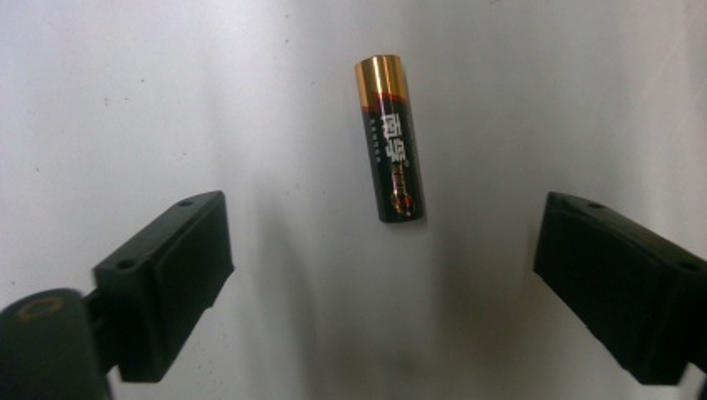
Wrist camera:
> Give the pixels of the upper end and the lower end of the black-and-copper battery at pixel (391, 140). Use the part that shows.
(377, 55) and (403, 221)
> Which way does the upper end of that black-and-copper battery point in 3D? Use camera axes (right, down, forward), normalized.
(-0.16, -0.98, -0.09)
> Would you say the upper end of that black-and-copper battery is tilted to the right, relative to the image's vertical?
no
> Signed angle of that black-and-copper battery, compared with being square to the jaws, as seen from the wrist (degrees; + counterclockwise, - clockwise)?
10
